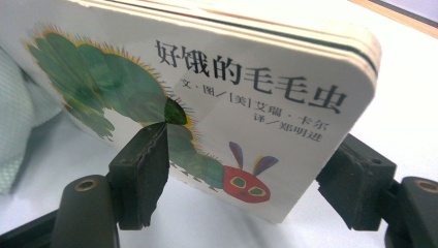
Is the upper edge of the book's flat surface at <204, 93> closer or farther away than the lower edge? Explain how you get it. Normal (right, down, forward): x=-0.46, y=0.71, z=-0.53
Result: closer
